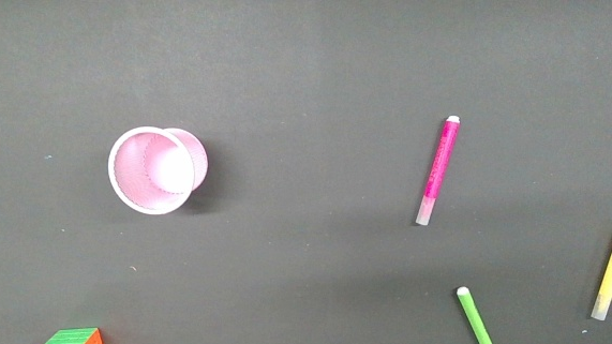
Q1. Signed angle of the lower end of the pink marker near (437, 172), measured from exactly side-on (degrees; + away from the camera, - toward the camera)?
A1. 3

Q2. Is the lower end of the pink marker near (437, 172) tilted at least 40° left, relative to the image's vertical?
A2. no

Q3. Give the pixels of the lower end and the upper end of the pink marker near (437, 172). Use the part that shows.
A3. (421, 224) and (455, 115)

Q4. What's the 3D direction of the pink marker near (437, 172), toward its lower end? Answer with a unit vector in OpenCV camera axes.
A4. (-0.20, 0.97, 0.12)

